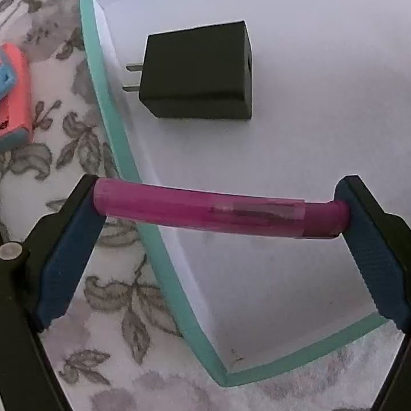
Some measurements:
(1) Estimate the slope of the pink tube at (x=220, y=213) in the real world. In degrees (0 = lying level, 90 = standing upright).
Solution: 8°
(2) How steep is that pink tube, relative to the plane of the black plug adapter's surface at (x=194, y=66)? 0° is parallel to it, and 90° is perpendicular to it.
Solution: 13°
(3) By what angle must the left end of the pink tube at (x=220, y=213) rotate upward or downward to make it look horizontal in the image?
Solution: turn it downward by 6°
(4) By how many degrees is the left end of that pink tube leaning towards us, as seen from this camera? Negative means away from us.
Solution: -1
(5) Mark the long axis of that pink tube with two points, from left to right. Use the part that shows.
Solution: (x=92, y=194) and (x=348, y=222)
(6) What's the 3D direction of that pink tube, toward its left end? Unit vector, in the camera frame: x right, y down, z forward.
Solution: (-0.99, -0.12, 0.05)
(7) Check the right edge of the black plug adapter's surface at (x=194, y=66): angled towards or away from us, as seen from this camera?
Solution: towards us
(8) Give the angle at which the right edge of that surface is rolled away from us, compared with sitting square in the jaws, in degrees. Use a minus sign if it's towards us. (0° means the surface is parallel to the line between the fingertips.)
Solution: -14
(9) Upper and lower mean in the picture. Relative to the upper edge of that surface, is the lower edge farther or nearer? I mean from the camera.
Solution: nearer
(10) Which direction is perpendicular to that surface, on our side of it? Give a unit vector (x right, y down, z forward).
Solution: (-0.27, -0.10, -0.96)
